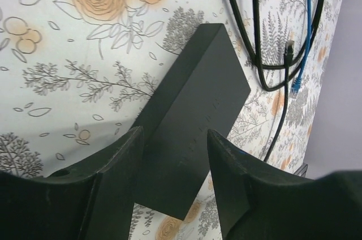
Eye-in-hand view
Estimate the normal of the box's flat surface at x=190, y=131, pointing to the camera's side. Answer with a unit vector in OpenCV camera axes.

x=0.72, y=0.25, z=-0.64

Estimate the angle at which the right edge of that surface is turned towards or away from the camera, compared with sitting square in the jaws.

46 degrees away

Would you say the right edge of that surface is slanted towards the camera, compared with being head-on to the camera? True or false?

False

